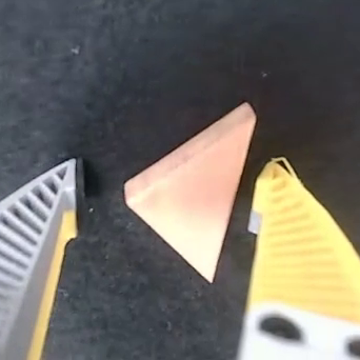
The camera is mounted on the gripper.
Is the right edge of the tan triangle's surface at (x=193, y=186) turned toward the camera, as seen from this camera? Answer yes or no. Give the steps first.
Normal (right, down, forward): (0.12, 0.58, -0.81)
Result: No

